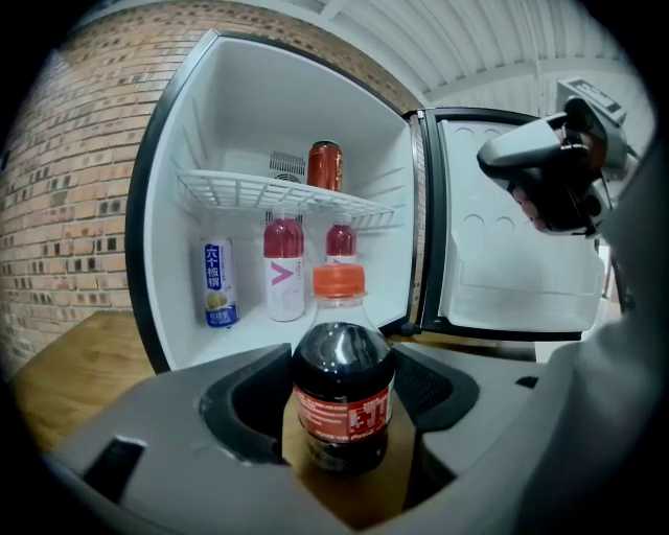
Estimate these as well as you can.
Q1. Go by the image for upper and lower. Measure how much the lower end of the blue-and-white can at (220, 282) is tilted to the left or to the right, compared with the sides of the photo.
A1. 3 deg to the right

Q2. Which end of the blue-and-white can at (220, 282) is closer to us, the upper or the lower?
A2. the upper end

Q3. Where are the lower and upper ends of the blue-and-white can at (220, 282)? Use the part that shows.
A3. (224, 326) and (220, 238)

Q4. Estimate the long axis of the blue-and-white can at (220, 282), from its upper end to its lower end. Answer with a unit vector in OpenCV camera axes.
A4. [-0.07, 0.99, 0.11]

